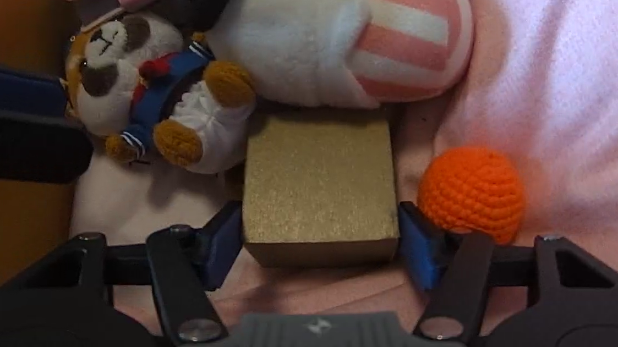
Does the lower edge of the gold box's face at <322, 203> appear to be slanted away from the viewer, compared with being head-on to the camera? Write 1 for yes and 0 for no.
0

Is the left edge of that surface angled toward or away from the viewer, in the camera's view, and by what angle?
4 deg away

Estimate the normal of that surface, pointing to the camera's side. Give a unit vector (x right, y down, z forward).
x=-0.09, y=-0.43, z=-0.90

